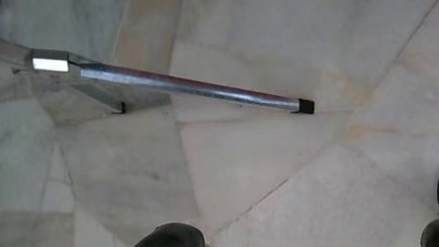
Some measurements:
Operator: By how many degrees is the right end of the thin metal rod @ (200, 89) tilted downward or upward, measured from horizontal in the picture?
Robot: Downward by 9°.
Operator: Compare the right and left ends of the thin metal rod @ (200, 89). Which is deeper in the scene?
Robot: The right end.
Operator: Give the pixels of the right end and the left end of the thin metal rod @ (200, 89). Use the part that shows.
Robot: (304, 106) and (77, 69)
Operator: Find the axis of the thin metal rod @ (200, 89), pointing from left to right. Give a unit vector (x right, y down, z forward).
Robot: (0.87, 0.07, 0.48)
